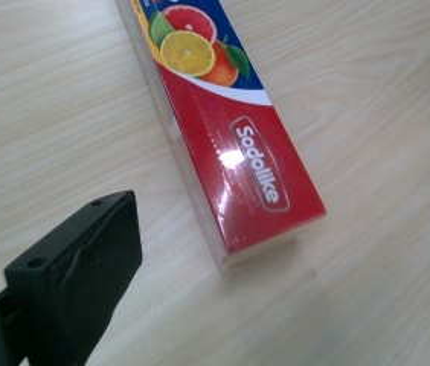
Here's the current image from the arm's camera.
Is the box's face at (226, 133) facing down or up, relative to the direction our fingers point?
up

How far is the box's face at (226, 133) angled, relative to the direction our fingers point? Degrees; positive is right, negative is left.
13

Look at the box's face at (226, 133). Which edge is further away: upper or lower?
the upper edge

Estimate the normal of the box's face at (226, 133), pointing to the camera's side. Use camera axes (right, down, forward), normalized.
(0.07, -0.35, -0.94)

